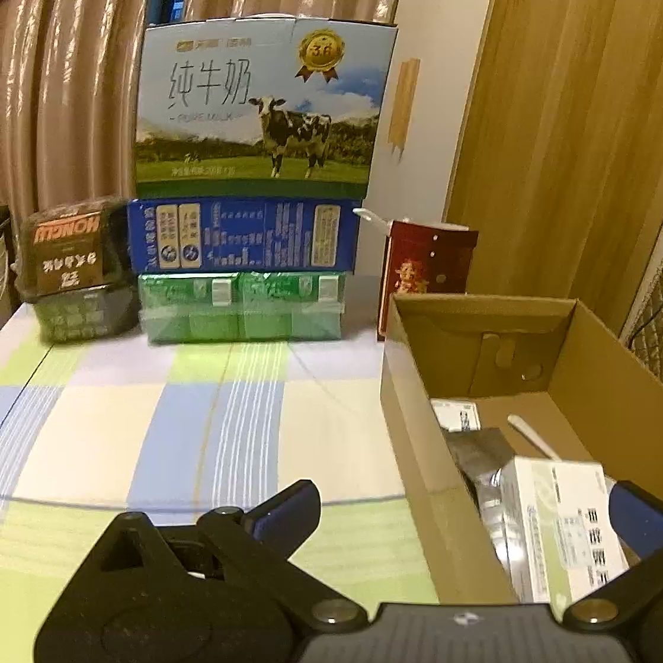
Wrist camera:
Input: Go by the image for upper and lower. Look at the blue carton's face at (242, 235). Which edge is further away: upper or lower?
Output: the lower edge
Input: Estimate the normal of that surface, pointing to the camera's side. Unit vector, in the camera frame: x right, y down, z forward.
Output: [0.04, 0.52, -0.85]
